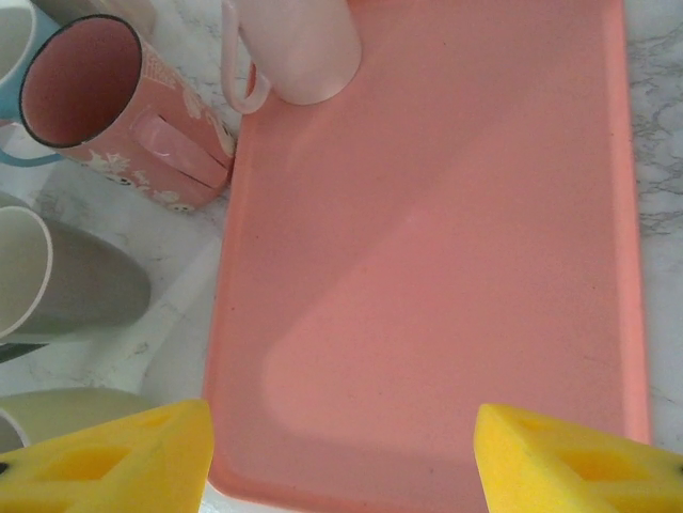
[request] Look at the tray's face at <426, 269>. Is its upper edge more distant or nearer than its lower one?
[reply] More distant.
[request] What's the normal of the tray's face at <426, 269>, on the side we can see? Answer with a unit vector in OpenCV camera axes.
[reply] (-0.26, -0.23, -0.94)
